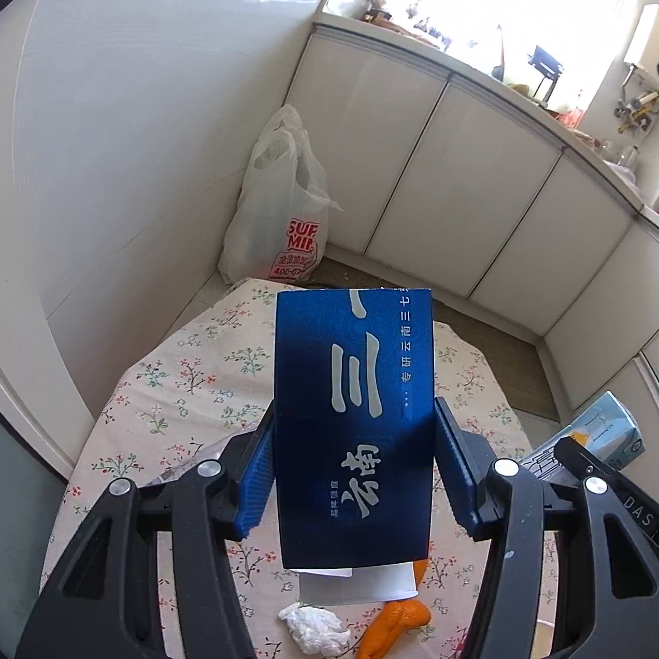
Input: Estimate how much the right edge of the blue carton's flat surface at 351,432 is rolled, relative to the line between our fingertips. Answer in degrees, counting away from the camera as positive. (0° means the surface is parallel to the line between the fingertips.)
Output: 3
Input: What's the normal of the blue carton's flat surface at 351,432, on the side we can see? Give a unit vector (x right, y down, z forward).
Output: x=-0.03, y=-0.19, z=-0.98
